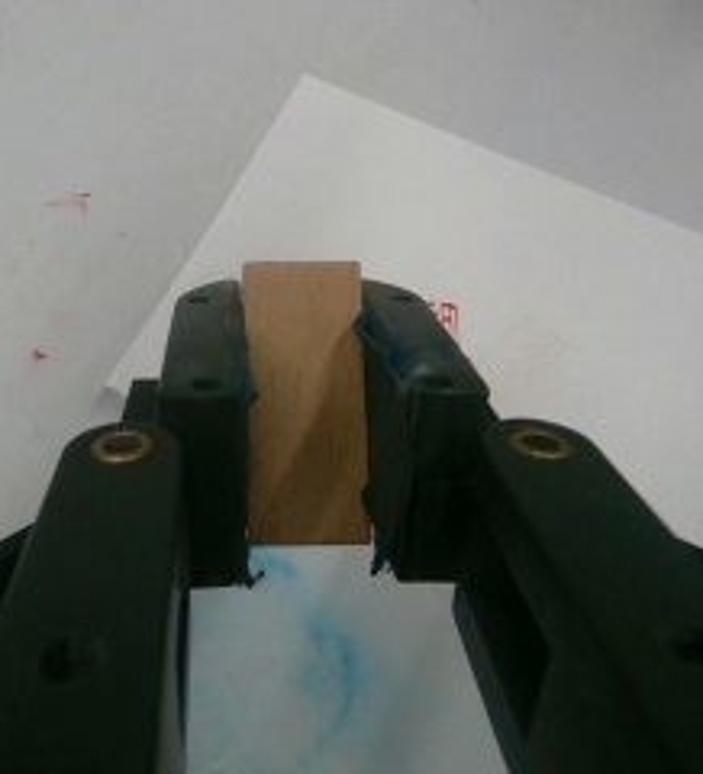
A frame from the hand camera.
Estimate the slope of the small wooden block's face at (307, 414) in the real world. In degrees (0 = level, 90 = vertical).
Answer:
16°
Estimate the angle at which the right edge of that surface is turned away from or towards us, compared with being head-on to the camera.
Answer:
away by 5°
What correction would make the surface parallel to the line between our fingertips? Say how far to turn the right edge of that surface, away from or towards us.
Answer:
turn it towards us by 1°
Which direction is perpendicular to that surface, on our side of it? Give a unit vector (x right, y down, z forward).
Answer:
(0.16, -0.02, -0.99)
